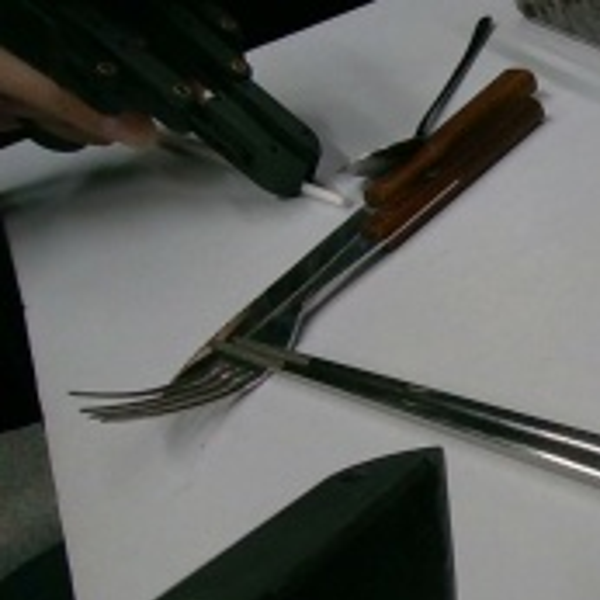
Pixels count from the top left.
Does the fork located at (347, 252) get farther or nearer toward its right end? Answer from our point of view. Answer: Farther.
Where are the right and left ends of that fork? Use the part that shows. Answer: (537, 84) and (132, 444)
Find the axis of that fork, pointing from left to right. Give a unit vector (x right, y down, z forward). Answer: [0.67, -0.69, 0.27]
